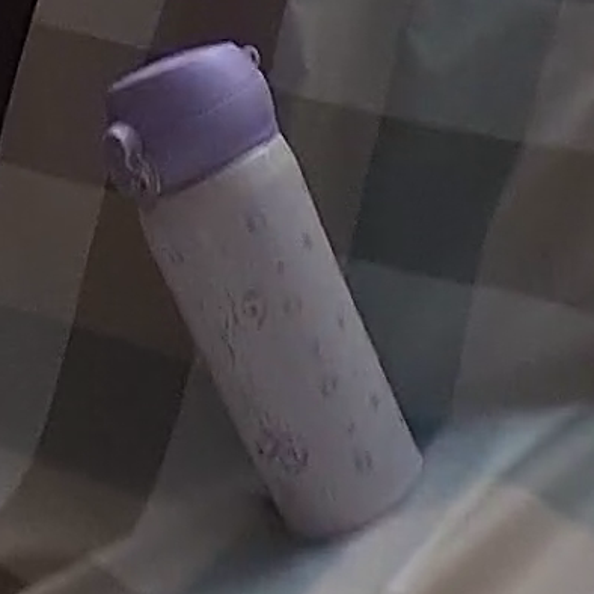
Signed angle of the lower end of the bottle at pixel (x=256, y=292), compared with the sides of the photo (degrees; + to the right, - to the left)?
24
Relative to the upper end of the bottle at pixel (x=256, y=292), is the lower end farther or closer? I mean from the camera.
Farther
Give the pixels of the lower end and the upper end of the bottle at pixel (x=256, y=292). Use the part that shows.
(x=367, y=522) and (x=160, y=58)
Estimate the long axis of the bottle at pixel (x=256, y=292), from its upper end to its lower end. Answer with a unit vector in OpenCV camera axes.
x=0.41, y=0.87, z=0.27
